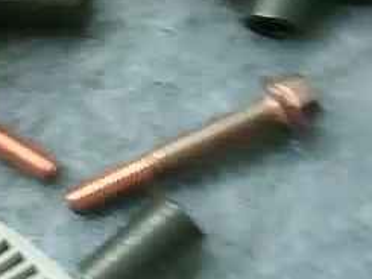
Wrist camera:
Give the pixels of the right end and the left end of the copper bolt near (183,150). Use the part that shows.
(311,89) and (69,205)
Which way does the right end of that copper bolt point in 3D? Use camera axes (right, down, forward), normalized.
x=0.88, y=-0.47, z=-0.03
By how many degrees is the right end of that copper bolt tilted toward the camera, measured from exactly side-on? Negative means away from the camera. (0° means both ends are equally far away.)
2
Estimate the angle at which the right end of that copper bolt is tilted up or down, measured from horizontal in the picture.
up by 25 deg
